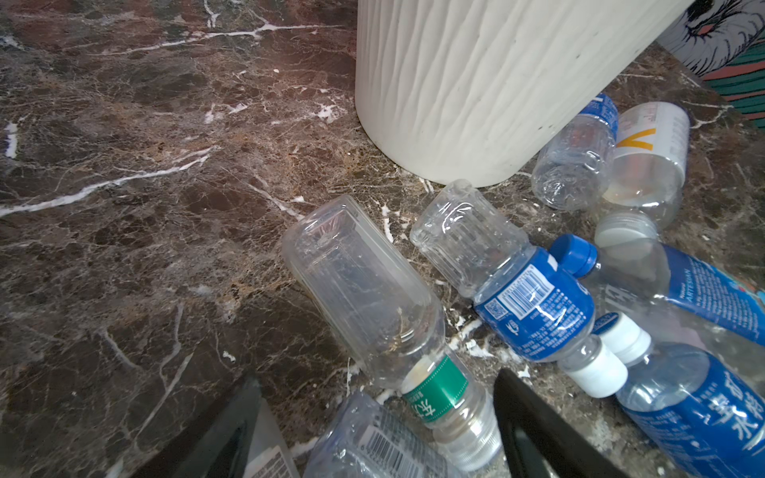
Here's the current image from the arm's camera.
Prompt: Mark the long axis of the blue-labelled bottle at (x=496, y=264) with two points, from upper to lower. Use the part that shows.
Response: (x=433, y=199) and (x=576, y=348)

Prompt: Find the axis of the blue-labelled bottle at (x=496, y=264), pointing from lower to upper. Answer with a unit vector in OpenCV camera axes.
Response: x=-0.64, y=-0.72, z=0.27

